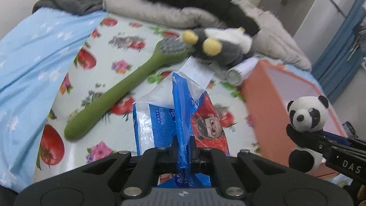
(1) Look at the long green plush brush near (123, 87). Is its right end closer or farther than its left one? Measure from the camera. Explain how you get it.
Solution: Ends: right (186, 39); left (66, 139)
Axis, left to right (right, down, forward): [0.43, -0.58, 0.69]
Result: farther
